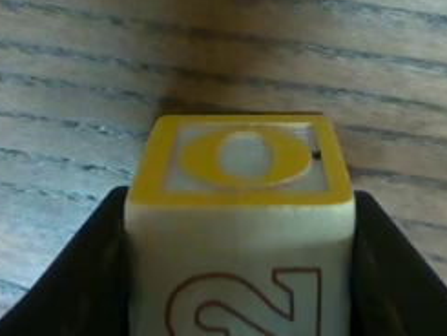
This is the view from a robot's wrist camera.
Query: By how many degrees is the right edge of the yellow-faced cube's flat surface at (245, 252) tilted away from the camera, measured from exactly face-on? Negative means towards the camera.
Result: 2
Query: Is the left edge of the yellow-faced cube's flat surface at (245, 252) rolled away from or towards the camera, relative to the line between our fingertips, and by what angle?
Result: Towards by 3°.
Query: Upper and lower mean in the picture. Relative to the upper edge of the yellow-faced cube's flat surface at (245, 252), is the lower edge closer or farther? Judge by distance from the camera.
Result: Farther.
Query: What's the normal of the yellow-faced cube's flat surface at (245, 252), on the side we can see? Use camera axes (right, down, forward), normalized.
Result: x=0.00, y=0.40, z=-0.92
